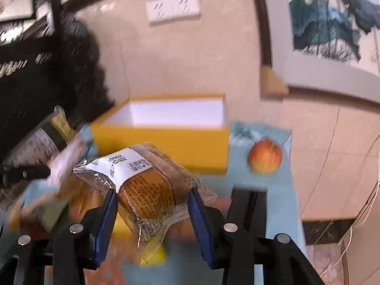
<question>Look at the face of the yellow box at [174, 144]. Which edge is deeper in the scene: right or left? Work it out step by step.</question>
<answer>Normal (right, down, forward): [-0.17, 0.54, -0.83]
Result: The left edge</answer>
